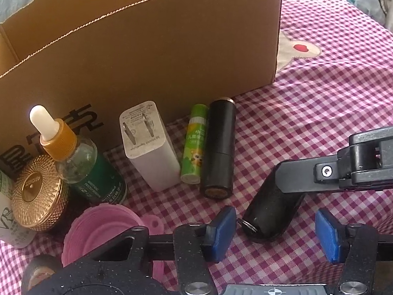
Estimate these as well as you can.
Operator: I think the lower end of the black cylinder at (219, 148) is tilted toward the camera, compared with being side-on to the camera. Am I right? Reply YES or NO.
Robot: YES
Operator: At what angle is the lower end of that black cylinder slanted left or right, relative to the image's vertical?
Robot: 5° left.
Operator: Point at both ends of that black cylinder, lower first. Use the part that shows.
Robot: (215, 199) and (224, 97)
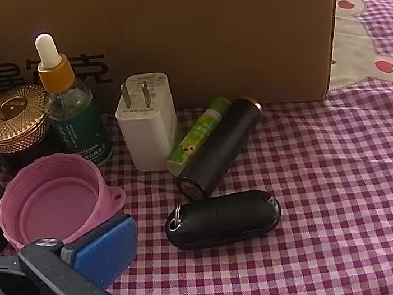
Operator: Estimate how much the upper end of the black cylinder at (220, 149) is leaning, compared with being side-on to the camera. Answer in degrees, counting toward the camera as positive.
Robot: -34
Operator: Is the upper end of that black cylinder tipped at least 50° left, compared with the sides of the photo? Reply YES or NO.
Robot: NO
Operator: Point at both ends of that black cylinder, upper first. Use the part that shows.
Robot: (253, 100) and (186, 197)
